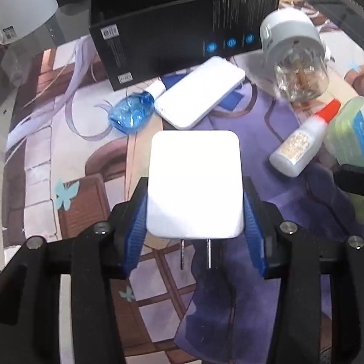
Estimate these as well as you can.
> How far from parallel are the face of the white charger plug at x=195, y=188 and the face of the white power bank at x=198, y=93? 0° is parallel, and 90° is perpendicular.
6°
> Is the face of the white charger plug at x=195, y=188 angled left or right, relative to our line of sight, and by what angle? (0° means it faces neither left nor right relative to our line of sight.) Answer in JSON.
{"direction": "none", "degrees": 0}
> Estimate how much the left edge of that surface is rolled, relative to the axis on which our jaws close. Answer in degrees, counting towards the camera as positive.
-1
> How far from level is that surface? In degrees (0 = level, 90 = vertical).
8°
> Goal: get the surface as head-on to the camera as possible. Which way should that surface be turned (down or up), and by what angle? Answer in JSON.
{"turn": "down", "degrees": 12}
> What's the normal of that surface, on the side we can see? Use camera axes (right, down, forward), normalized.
(-0.05, -0.24, -0.97)
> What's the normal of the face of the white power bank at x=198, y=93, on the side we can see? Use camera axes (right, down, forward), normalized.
(-0.07, -0.33, -0.94)
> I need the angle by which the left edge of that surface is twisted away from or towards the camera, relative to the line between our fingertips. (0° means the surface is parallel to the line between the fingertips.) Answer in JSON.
{"direction": "away", "degrees": 2}
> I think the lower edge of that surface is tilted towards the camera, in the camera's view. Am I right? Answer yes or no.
yes
